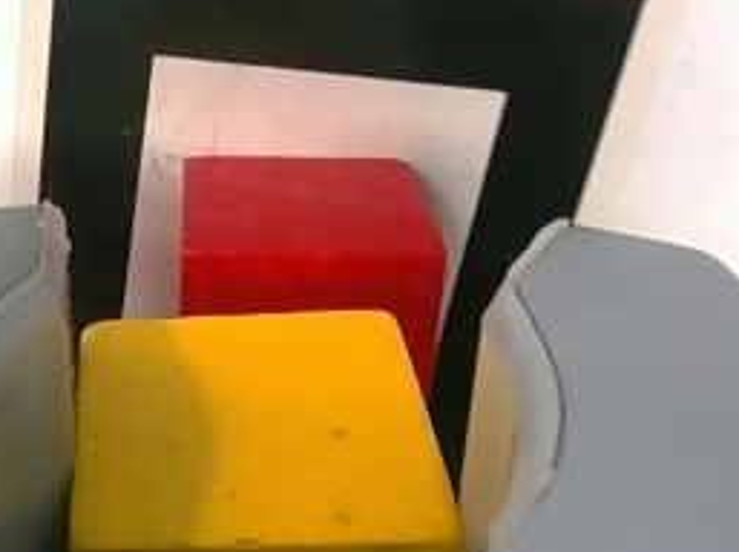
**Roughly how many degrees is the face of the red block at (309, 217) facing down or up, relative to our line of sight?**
64° up

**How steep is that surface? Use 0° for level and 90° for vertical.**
87°

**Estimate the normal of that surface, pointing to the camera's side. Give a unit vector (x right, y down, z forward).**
(0.10, -0.88, -0.47)

